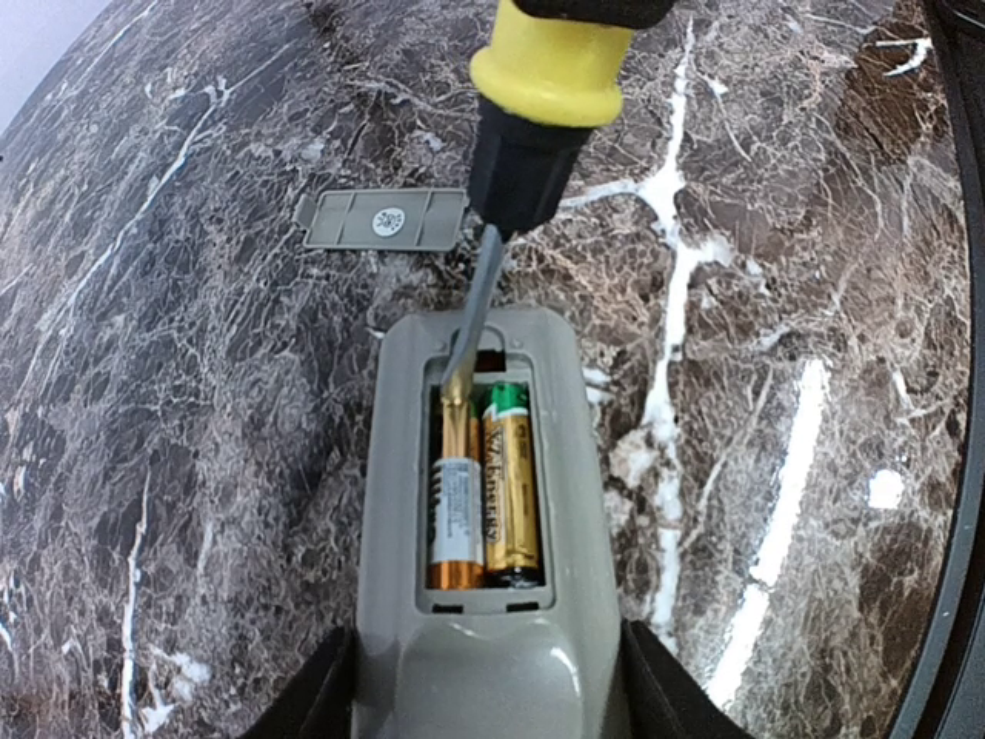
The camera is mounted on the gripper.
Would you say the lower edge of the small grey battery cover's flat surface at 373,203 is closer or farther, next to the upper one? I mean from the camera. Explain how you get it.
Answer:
Normal (right, down, forward): x=-0.18, y=-0.32, z=-0.93
Result: closer
